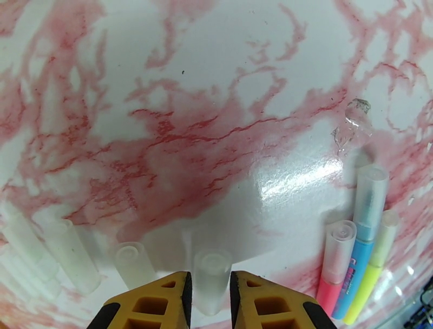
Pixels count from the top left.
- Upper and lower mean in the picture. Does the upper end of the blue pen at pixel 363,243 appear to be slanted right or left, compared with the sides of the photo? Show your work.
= Ends: upper 375,164; lower 337,319
Result: right
